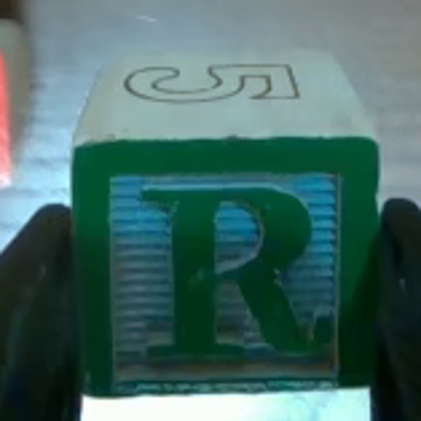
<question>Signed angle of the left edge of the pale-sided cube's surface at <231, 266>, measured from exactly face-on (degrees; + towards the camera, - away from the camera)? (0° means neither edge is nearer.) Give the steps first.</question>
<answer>Normal (right, down, forward): [0.01, 0.37, -0.93]
Result: 2</answer>
